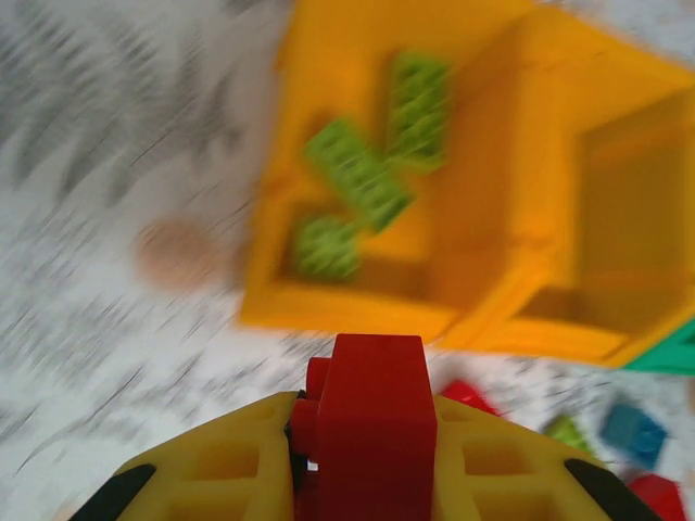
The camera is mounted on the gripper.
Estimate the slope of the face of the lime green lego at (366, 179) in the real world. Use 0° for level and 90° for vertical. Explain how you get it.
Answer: Normal (right, down, forward): [0.40, -0.12, -0.91]
Up: [0.33, -0.08, -0.94]
Result: 5°
